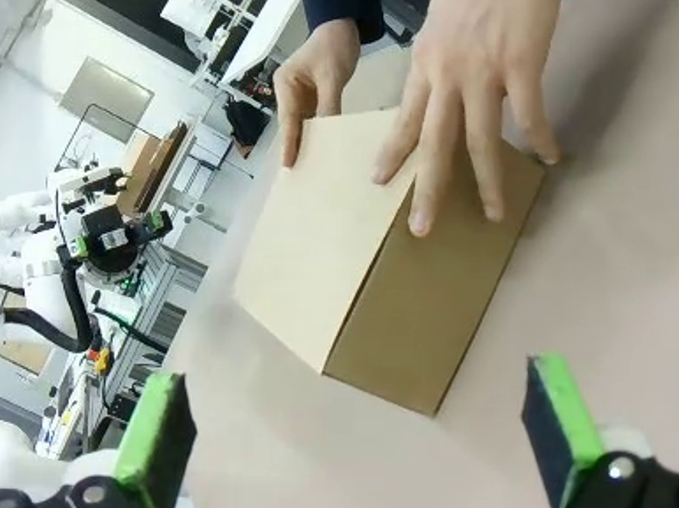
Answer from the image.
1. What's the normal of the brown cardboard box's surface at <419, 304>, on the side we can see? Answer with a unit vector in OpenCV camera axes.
x=0.27, y=0.11, z=-0.95
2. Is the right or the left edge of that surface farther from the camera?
the right edge
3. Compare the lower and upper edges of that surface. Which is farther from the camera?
the lower edge
